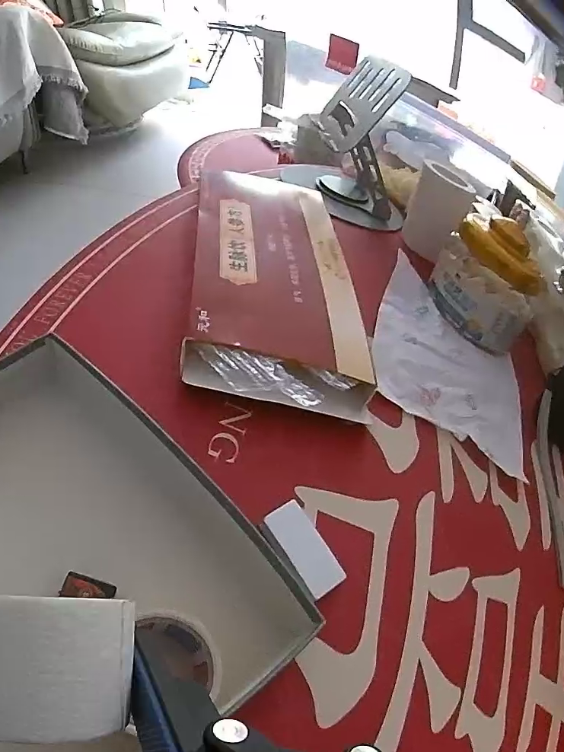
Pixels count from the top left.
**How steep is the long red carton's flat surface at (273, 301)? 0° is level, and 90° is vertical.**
1 degree

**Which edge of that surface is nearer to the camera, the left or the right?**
left

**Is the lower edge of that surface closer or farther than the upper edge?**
closer

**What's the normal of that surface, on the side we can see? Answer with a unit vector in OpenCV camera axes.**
x=0.27, y=-0.66, z=-0.70

